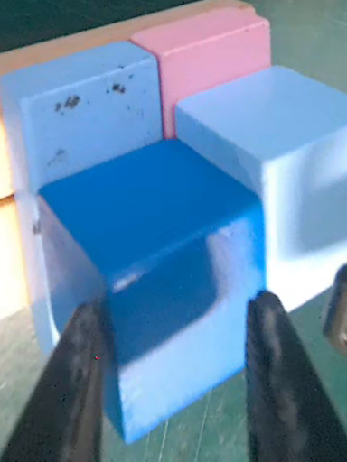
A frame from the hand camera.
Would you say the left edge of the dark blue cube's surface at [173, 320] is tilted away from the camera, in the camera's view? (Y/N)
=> N
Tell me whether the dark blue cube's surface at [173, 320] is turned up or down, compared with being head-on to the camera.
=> Down
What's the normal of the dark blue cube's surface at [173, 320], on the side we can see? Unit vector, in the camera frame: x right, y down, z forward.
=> (0.51, 0.44, -0.74)
